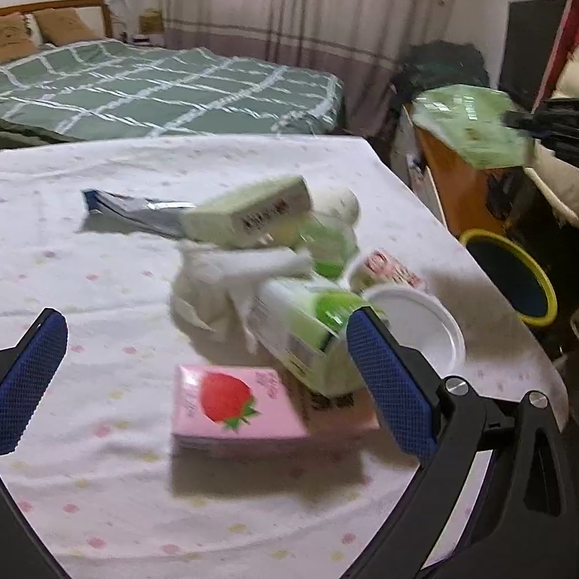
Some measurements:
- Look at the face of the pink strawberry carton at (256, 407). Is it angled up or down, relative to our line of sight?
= Up
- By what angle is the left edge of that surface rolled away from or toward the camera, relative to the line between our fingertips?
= Toward by 5°
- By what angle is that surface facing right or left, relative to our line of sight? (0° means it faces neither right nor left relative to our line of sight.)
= Right by 13°
